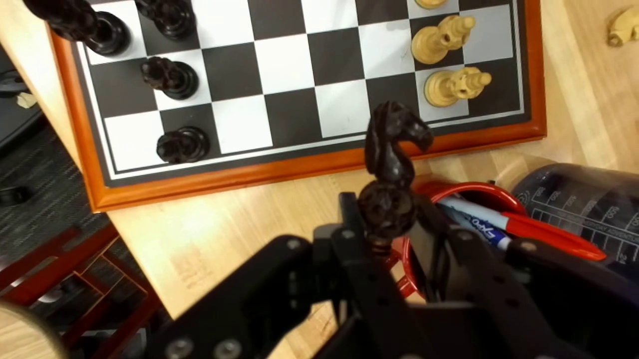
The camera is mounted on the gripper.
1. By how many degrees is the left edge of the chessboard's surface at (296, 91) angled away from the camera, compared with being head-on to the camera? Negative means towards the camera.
-1
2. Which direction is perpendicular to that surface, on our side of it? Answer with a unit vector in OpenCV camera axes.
(0.08, 0.15, -0.99)
